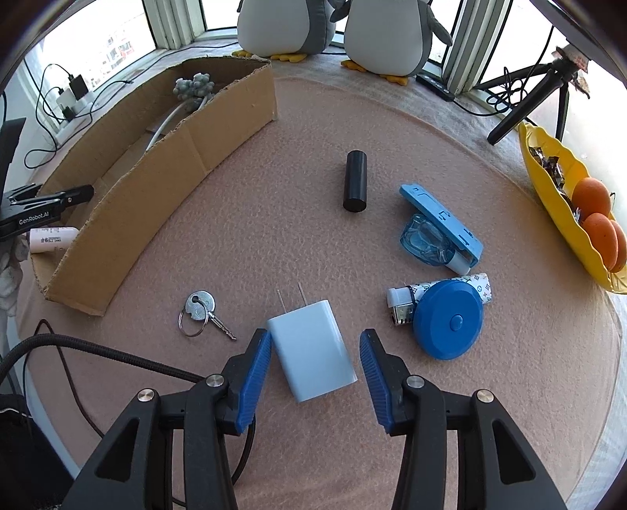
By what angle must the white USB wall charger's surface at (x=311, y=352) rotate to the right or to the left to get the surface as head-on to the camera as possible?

turn it to the left by 1°

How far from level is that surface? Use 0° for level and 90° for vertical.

2°

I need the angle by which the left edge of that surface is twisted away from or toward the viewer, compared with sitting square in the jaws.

toward the viewer by 1°

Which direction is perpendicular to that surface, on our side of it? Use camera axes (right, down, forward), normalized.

[0.02, -0.37, -0.93]

